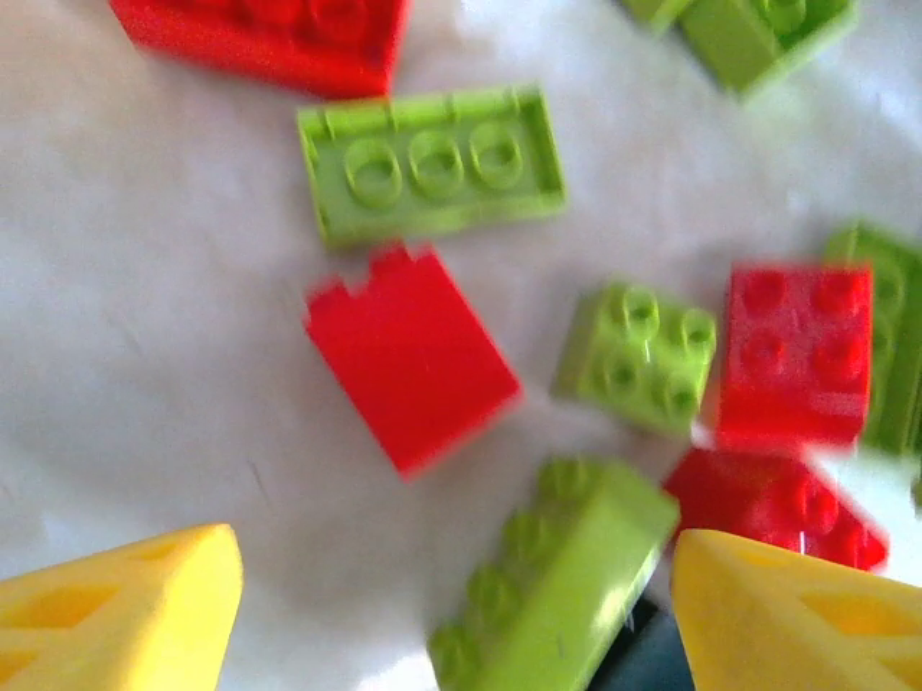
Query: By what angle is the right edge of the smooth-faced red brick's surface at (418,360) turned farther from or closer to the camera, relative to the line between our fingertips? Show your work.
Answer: Normal (right, down, forward): [0.17, -0.11, -0.98]
Line between the fingertips: [1.00, 0.01, 0.01]
Result: 9 degrees farther
